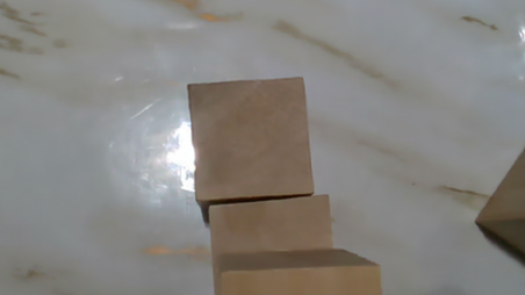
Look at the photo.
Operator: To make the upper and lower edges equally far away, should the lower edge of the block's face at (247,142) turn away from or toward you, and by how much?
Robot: turn it 12° away from me
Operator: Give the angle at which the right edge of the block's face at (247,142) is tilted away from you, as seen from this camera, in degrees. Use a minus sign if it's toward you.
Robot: 4
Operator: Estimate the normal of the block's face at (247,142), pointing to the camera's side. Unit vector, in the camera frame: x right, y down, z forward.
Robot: x=0.09, y=-0.19, z=-0.98
